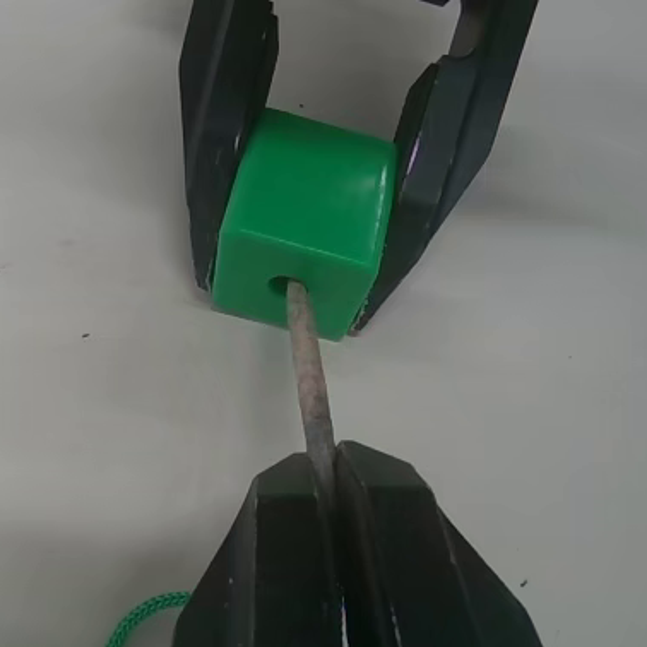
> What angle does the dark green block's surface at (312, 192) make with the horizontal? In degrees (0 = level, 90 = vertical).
3°
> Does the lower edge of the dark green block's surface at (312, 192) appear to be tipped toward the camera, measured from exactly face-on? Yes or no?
yes
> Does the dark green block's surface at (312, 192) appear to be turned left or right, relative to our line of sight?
right
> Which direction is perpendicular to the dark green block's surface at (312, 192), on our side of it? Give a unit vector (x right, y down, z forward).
x=0.19, y=-0.43, z=-0.88
